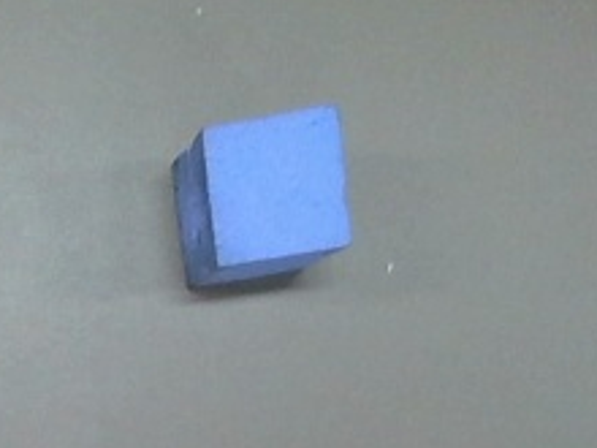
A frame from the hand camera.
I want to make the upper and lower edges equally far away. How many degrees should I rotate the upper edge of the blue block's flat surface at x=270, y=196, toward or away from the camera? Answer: turn it toward the camera by 10 deg
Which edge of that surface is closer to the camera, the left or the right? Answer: the left edge
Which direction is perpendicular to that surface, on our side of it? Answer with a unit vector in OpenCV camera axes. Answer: [0.27, -0.15, -0.95]
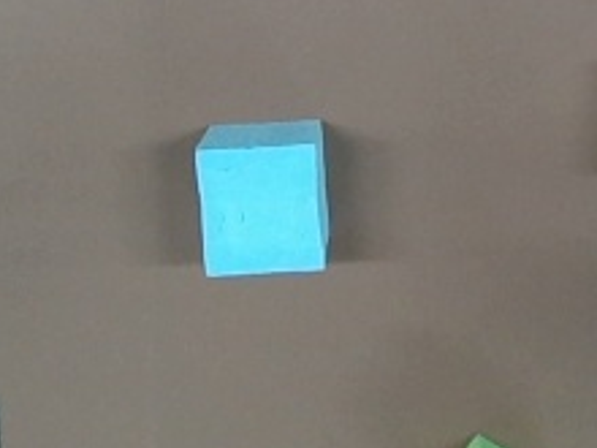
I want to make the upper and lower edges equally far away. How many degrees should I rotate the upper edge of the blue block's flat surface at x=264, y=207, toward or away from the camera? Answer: turn it away from the camera by 14 deg
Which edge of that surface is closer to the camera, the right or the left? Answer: the right edge
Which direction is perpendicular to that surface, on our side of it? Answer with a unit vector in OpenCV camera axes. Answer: [-0.15, 0.25, -0.96]
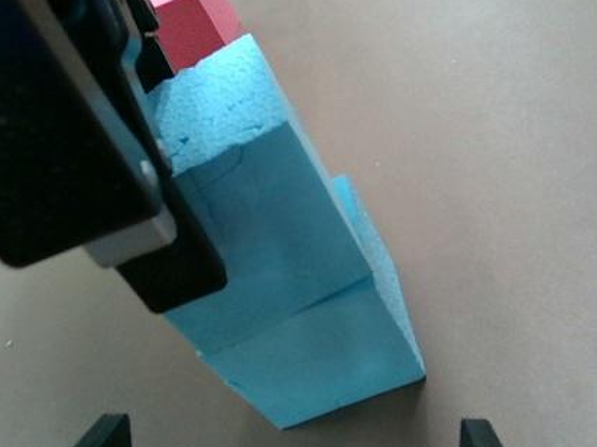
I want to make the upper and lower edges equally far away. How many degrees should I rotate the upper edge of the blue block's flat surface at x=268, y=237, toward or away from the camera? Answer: turn it away from the camera by 42 deg
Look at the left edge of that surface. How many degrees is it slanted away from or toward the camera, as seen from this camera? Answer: toward the camera by 8 deg
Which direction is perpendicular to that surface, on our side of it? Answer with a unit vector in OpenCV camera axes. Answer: [0.15, 0.64, -0.75]
